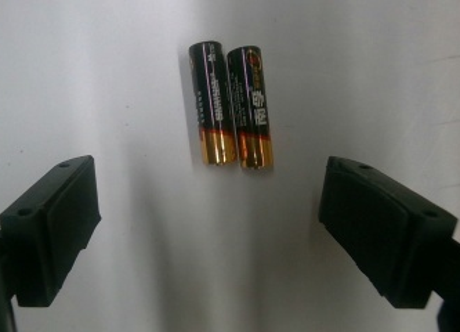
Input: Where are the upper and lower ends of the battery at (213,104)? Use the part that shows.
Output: (206,41) and (220,164)
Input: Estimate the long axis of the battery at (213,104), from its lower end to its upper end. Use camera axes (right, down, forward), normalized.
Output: [-0.11, -0.99, -0.10]
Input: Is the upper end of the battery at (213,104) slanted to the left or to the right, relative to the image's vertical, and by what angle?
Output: Left by 6 degrees.
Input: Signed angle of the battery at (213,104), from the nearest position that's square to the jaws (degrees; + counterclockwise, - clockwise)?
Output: 7
